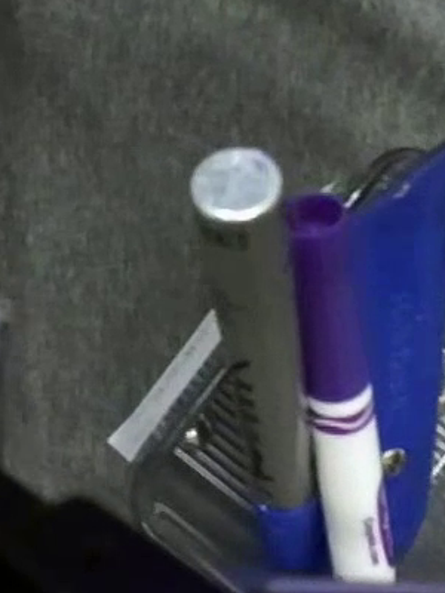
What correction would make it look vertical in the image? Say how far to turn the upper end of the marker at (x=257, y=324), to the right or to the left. turn it right by 9 degrees
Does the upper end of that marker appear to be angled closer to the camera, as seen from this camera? yep
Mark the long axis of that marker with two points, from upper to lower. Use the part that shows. (x=228, y=148) and (x=287, y=507)
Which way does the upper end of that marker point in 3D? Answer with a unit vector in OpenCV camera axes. [-0.11, -0.53, -0.84]
